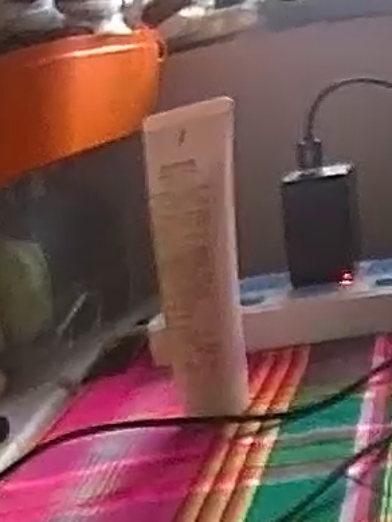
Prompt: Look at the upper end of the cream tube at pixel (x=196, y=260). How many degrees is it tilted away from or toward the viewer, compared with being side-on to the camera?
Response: 6° toward the viewer.

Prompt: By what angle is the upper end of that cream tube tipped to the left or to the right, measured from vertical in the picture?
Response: 5° to the left.

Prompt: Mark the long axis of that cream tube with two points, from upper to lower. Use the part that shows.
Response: (x=189, y=103) and (x=216, y=418)

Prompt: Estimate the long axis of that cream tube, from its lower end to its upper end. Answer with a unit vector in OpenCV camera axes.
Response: [-0.16, -0.98, -0.09]

